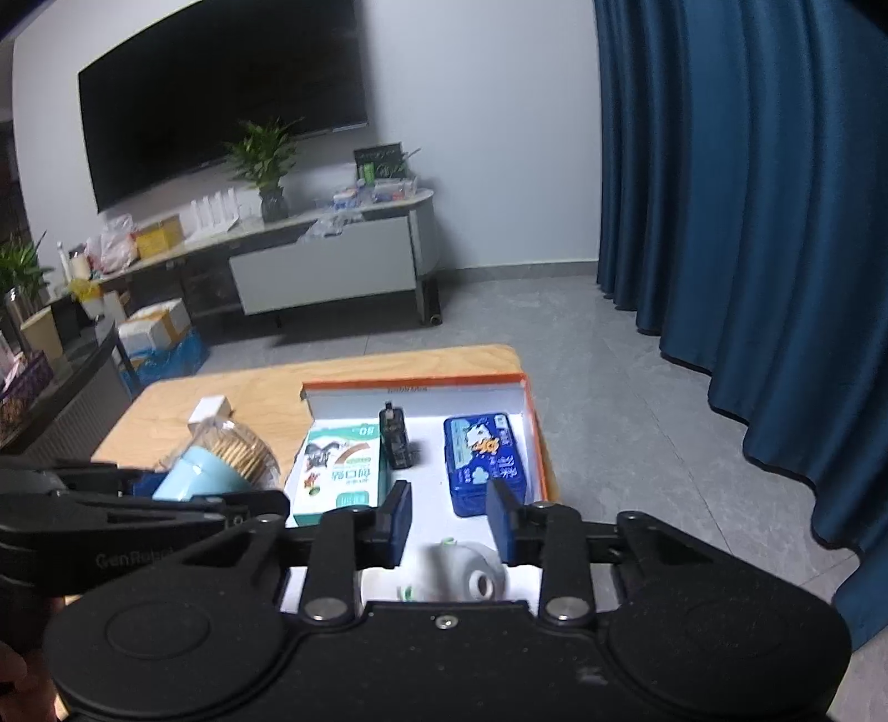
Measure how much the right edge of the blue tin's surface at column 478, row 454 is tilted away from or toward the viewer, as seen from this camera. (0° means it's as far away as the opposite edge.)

2° toward the viewer

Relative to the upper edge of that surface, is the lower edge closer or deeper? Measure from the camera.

closer

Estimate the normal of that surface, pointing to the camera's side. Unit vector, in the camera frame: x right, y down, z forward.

x=-0.07, y=-0.85, z=-0.51

